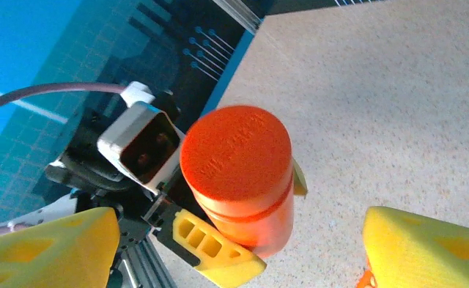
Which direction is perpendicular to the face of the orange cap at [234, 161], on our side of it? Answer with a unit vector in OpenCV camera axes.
(-0.11, -0.46, -0.88)

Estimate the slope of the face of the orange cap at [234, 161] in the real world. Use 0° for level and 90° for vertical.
38°

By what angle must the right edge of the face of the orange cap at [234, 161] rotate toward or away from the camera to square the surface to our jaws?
Turn it away from the camera by 5°

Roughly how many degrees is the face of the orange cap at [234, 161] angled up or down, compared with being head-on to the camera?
Up by 24°

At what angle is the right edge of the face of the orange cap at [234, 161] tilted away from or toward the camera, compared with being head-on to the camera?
Toward the camera by 7°

